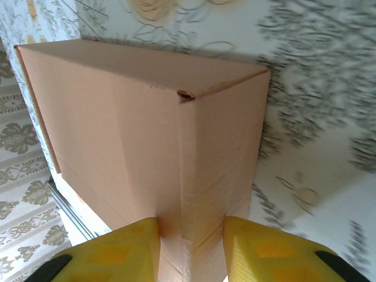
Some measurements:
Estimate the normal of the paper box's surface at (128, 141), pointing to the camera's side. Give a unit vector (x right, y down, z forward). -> (-0.69, 0.34, -0.64)
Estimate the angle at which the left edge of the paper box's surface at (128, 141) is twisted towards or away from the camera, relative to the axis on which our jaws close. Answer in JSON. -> {"direction": "away", "degrees": 44}
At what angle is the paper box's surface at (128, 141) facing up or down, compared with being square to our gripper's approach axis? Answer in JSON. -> {"direction": "down", "degrees": 2}
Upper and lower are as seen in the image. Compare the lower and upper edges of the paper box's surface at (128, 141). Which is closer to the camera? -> the upper edge
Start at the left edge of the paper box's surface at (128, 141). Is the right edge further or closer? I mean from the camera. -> closer
